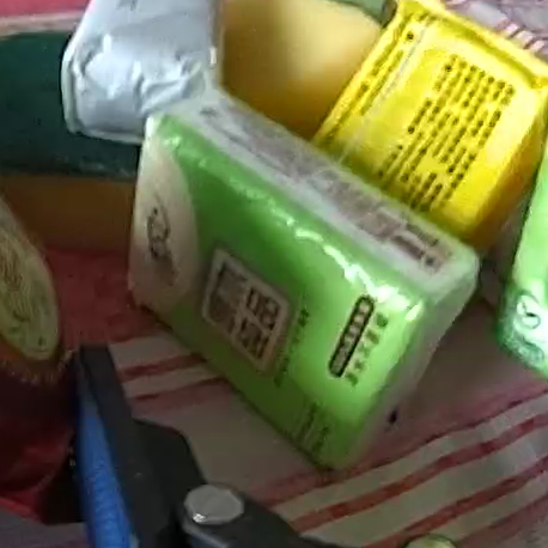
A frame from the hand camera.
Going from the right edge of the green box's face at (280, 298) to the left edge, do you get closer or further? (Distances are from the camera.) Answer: Further.
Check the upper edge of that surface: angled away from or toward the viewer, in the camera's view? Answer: Toward.
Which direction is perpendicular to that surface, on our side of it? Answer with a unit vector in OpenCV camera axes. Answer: (-0.60, 0.39, -0.70)
